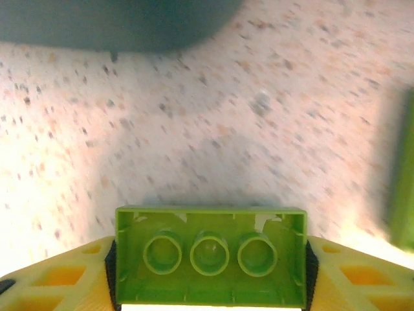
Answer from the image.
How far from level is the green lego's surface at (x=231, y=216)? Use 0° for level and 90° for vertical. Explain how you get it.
Normal (right, down, forward): [-0.04, -0.09, -0.99]
Up: [-0.03, -0.02, -1.00]
Result: 4°

